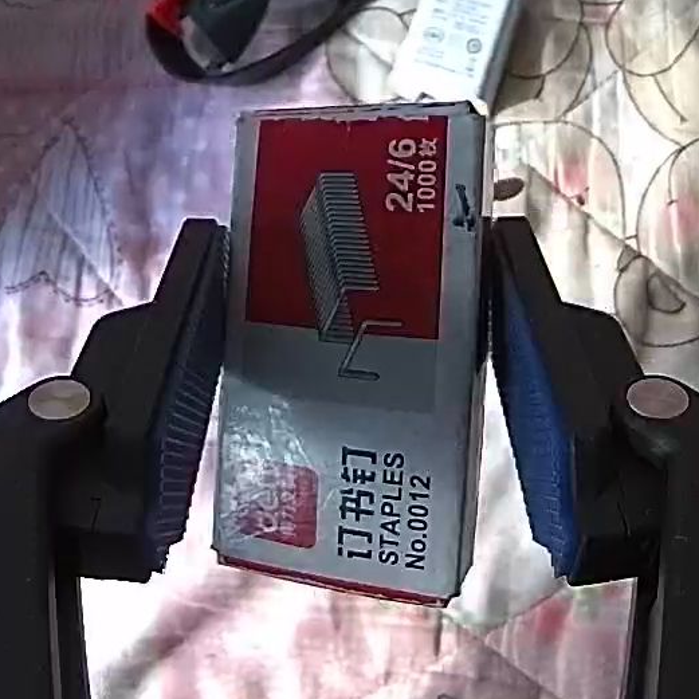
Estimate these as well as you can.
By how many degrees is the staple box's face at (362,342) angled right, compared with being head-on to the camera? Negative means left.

-19

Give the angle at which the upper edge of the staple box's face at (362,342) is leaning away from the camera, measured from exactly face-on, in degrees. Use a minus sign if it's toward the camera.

-5

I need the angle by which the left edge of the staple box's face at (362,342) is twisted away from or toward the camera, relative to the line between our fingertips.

away by 21°

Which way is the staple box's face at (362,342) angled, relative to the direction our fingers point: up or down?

up

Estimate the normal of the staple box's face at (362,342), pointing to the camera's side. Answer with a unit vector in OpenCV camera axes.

x=-0.35, y=0.09, z=-0.93

